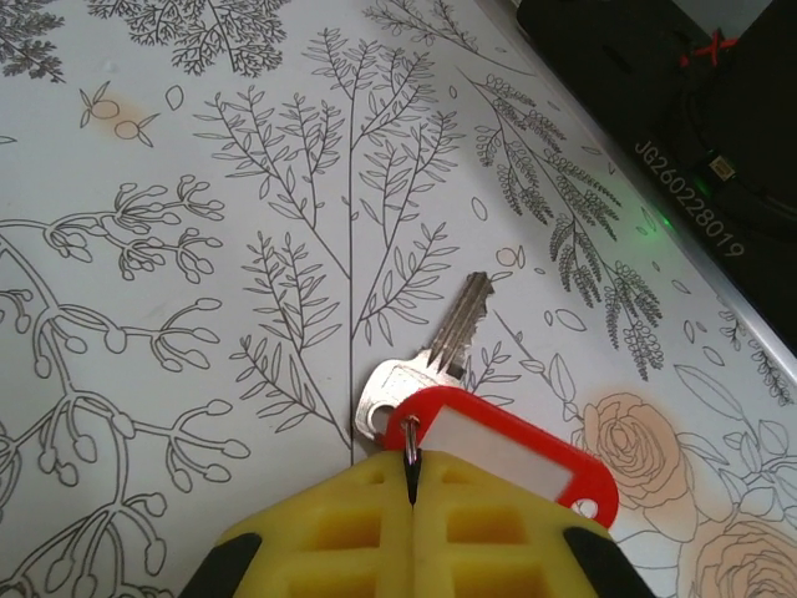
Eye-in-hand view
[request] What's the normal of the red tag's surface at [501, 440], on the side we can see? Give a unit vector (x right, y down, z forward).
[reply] (-0.10, -0.13, -0.99)
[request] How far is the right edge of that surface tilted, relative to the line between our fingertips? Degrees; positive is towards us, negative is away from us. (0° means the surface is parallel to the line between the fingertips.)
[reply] 5
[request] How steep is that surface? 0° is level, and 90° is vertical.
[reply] 27°.
